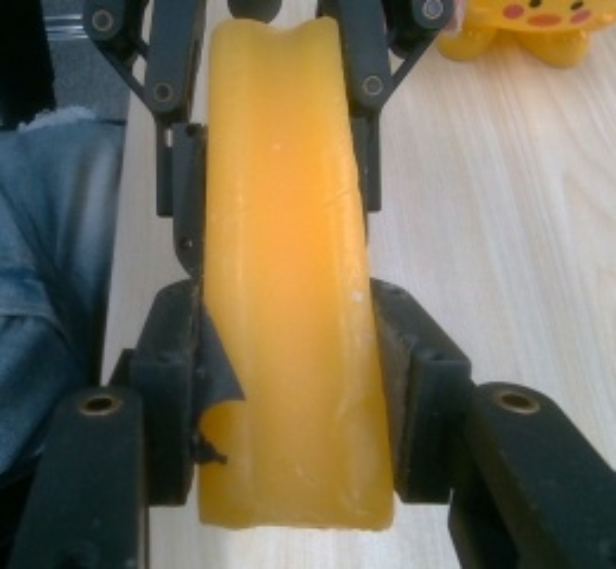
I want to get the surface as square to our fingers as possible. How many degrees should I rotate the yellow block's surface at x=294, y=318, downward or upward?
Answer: turn it downward by 42°
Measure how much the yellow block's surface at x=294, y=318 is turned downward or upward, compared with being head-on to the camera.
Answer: upward by 20°
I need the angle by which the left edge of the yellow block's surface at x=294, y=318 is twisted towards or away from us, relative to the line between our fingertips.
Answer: away from us by 4°
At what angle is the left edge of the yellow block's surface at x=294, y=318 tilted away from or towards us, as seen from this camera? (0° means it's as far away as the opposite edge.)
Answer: towards us by 3°
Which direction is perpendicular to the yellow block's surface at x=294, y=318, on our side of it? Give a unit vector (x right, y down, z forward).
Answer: (0.08, -0.41, -0.91)
